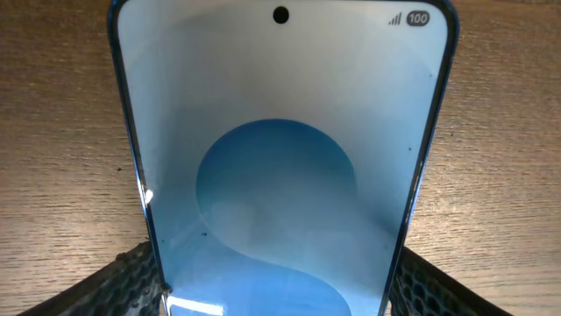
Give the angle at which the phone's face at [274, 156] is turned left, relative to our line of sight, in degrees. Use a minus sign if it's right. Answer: 2
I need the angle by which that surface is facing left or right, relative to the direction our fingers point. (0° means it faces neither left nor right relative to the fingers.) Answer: 1° left
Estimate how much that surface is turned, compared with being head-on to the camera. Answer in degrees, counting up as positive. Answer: -24
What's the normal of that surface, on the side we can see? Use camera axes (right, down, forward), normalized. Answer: (-0.02, 0.42, -0.91)
